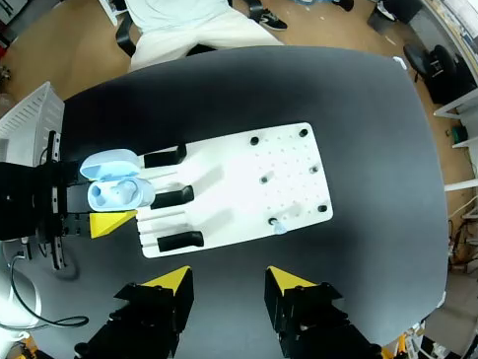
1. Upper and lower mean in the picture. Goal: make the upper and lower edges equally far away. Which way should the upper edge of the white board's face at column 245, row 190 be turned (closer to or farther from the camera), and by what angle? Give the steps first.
Normal (right, down, forward): [0.04, -0.16, -0.99]
Result: turn it closer to the camera by 6 degrees
